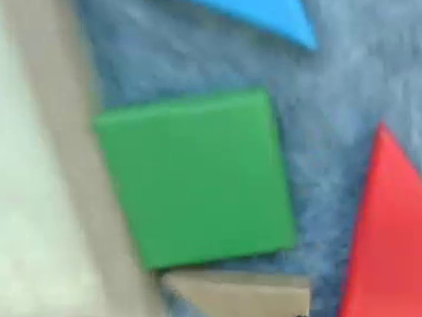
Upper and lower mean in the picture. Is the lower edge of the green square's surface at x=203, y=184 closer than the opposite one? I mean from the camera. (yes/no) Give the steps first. Normal (right, down, forward): (-0.27, 0.26, -0.93)
Result: No
